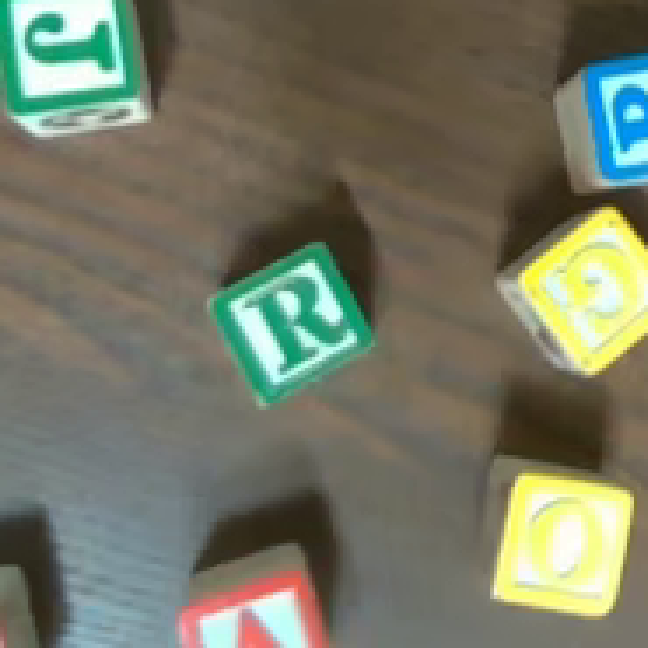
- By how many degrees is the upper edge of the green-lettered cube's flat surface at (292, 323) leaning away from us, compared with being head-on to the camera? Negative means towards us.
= -2
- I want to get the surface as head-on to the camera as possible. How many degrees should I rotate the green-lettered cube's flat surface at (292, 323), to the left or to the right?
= turn it 1 deg to the left
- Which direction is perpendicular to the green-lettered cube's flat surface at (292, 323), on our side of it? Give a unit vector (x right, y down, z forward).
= (0.05, 0.04, -1.00)
